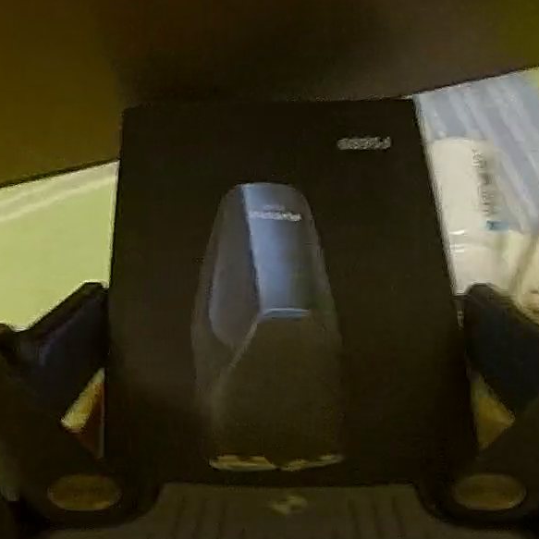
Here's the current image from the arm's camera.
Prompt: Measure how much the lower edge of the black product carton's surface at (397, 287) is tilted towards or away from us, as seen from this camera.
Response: 22° towards.

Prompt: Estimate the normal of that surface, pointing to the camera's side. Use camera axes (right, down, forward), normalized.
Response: (-0.01, -0.40, -0.92)

